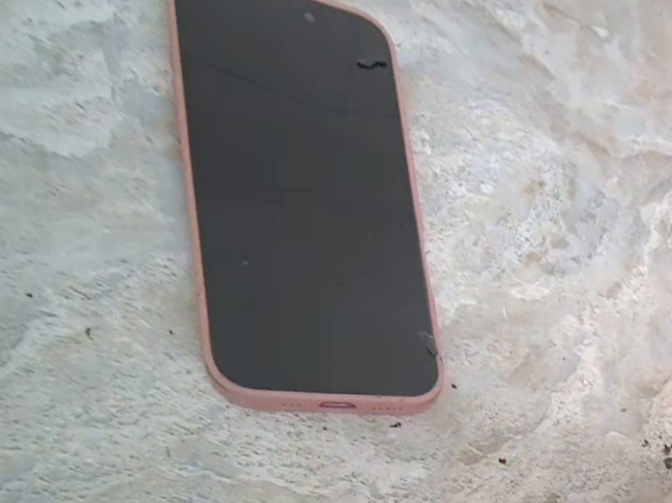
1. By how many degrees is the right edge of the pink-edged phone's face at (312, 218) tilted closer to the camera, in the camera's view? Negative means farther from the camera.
-7
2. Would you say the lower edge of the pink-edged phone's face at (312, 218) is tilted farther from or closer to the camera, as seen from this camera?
Closer
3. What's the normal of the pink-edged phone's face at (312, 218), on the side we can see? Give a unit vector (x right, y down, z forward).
(0.11, -0.61, -0.79)
